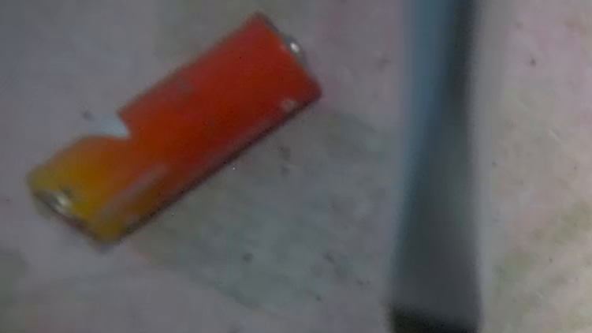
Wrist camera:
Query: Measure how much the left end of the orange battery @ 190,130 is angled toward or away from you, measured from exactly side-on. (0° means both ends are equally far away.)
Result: 11° away
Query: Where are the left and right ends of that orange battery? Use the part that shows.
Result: 79,228 and 293,41
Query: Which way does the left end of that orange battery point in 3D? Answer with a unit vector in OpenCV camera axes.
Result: x=-0.72, y=0.68, z=0.12
